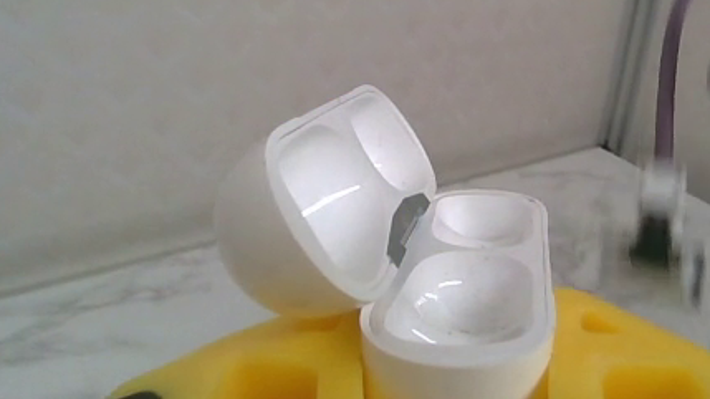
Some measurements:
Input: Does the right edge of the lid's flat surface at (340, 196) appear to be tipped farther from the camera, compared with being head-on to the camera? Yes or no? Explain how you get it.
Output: Normal (right, down, forward): [0.81, -0.44, -0.38]
Result: Yes
